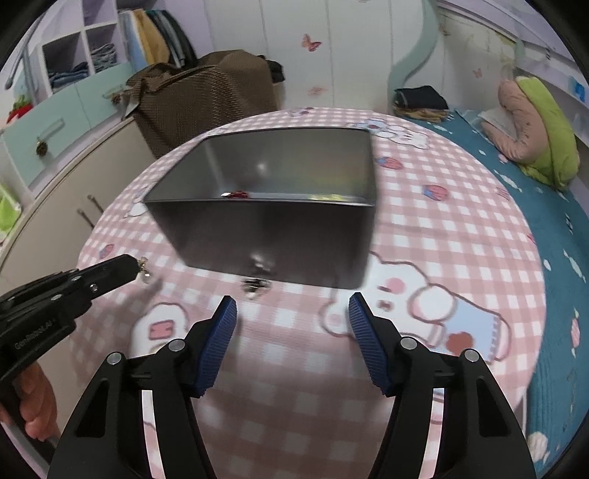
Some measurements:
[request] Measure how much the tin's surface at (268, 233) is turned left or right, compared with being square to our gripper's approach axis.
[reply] 16° left
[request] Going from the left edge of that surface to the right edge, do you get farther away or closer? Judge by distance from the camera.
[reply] closer
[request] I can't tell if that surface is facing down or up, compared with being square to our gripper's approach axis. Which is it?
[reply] down
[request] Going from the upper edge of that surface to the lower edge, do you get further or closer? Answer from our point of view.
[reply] further
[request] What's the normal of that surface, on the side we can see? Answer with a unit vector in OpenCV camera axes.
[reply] x=-0.21, y=0.73, z=-0.65
